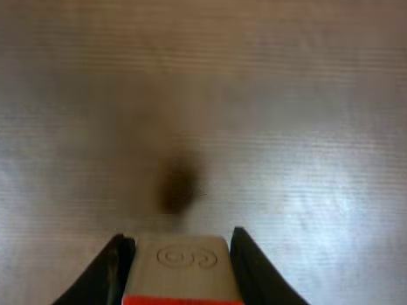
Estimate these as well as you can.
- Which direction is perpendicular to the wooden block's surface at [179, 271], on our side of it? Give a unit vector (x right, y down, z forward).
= (0.06, -0.98, -0.21)
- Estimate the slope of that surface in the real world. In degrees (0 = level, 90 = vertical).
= 80°
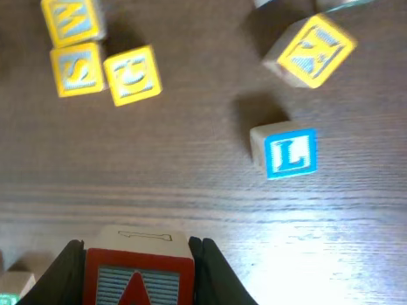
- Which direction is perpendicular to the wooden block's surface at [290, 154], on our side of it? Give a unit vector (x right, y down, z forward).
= (0.14, 0.30, -0.94)
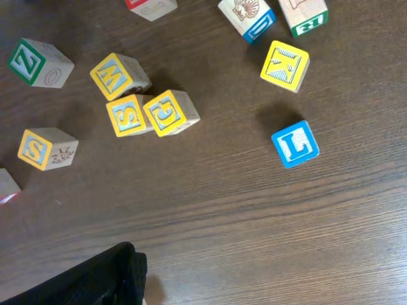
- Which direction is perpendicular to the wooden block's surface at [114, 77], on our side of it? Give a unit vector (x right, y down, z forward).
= (-0.37, 0.12, -0.92)
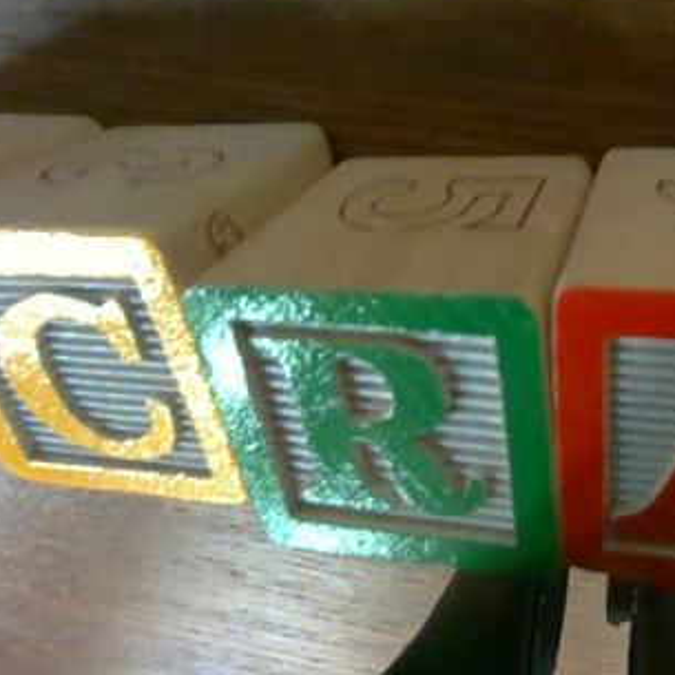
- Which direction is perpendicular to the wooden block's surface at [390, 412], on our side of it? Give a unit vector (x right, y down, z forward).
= (-0.40, 0.53, -0.74)
